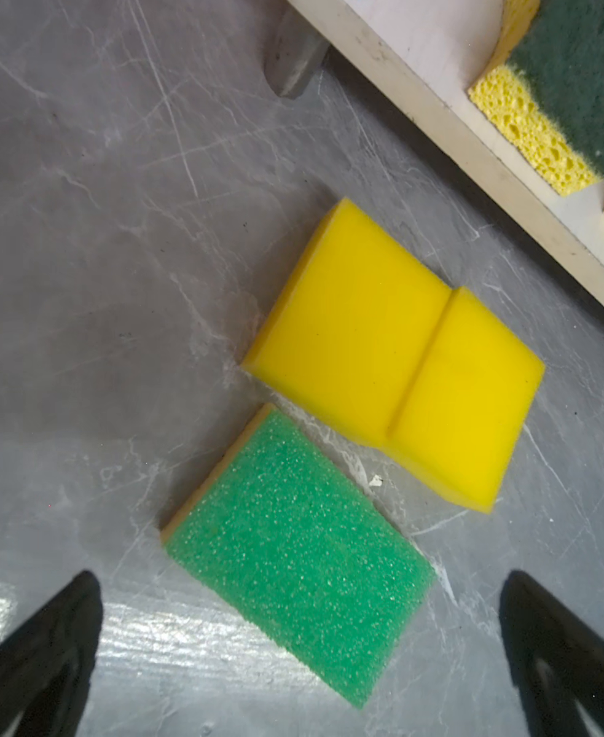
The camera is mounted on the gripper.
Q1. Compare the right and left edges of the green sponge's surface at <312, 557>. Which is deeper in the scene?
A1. right

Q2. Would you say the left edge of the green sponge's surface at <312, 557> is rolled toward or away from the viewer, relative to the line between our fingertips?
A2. toward

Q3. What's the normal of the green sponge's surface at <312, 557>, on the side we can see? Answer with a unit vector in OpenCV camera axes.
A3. x=0.38, y=-0.05, z=-0.92

